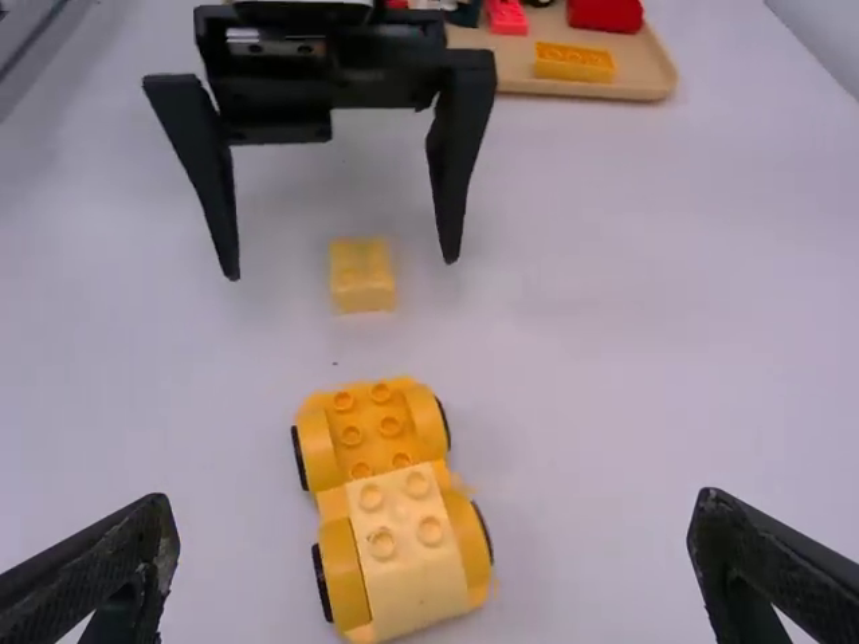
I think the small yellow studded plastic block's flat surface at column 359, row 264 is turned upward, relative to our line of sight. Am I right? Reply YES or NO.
YES
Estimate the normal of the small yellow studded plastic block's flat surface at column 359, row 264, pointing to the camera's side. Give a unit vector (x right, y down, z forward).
x=0.04, y=-0.65, z=-0.76
